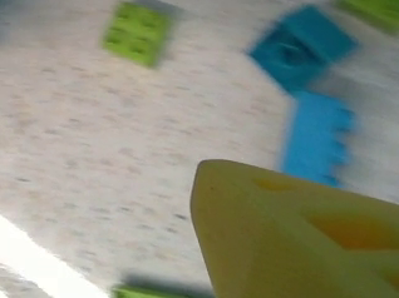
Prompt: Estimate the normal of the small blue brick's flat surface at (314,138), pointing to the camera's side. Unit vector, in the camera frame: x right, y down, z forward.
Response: (-0.11, -0.01, -0.99)

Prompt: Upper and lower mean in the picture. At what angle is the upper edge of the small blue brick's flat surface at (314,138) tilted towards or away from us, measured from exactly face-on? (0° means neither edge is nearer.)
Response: 2 deg away

